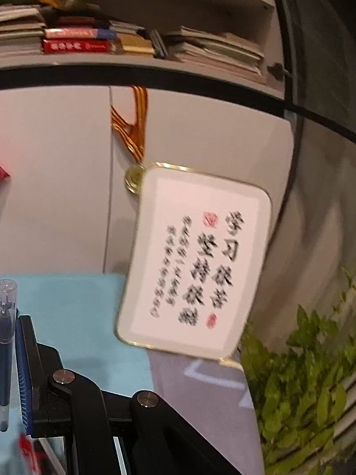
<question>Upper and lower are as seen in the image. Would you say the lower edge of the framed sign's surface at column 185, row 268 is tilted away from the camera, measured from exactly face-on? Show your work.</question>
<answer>Normal (right, down, forward): x=0.14, y=0.11, z=-0.98
Result: yep</answer>
